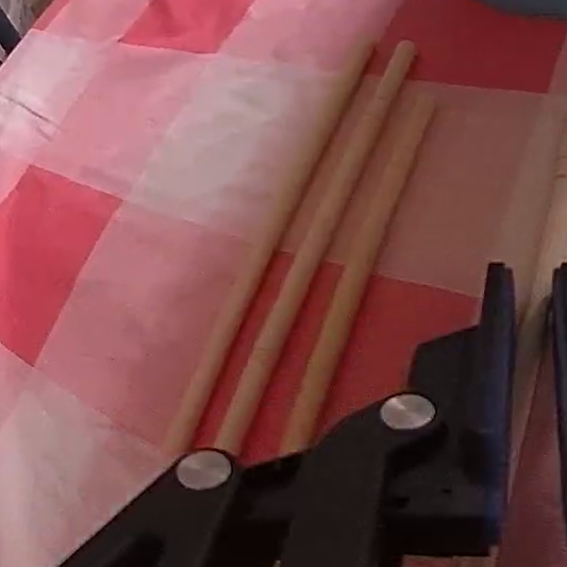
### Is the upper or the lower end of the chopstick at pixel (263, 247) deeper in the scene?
upper

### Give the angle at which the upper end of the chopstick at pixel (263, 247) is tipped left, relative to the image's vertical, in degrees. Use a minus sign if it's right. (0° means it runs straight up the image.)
-26

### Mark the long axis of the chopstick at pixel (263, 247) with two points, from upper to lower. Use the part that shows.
(370, 42) and (172, 456)

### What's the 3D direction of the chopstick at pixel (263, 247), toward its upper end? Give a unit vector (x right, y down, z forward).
x=0.41, y=-0.87, z=0.27

